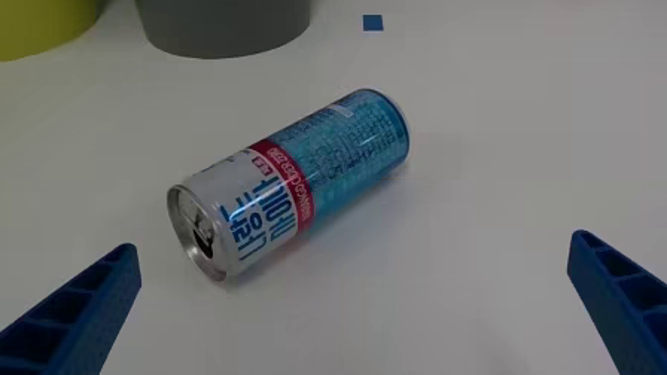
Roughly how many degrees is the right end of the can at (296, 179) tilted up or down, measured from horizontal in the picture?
Up by 32 degrees
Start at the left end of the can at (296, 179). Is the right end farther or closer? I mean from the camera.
Farther
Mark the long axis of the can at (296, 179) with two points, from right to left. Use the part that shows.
(401, 112) and (184, 249)
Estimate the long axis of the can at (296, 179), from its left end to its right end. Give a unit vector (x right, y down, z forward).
[0.71, -0.48, 0.52]
